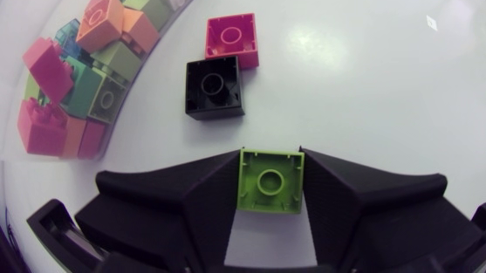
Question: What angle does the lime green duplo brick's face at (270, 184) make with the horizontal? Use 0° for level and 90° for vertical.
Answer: 3 degrees

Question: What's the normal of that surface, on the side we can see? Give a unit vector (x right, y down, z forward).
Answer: x=-0.14, y=-0.08, z=-0.99

